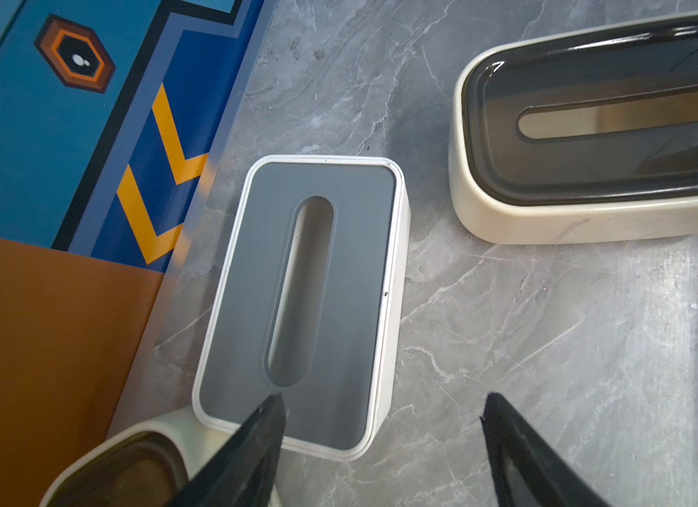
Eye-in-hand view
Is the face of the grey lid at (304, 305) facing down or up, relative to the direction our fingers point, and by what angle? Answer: 43 deg up.
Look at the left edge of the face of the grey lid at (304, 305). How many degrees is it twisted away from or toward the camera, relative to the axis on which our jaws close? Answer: 10 deg away from the camera.
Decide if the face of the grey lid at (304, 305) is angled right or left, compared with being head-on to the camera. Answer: Left.
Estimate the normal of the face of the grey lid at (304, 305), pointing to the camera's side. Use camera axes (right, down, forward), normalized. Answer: [-0.31, -0.25, -0.92]
